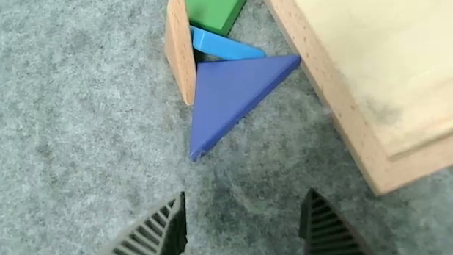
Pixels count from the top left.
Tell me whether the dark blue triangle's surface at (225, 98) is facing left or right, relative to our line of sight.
Left
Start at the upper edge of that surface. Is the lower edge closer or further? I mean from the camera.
Closer
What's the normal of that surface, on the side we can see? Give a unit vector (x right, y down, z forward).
(-0.13, -0.35, -0.93)
